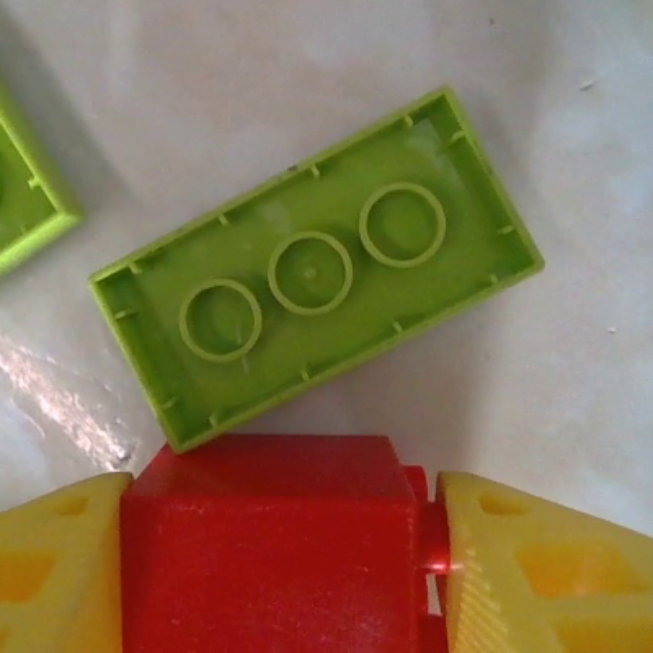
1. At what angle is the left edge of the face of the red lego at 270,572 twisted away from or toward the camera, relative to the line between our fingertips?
Away from the camera by 5 degrees.
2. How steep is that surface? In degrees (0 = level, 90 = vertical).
4 degrees.
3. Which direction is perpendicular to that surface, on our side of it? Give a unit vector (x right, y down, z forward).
(0.00, 0.02, -1.00)
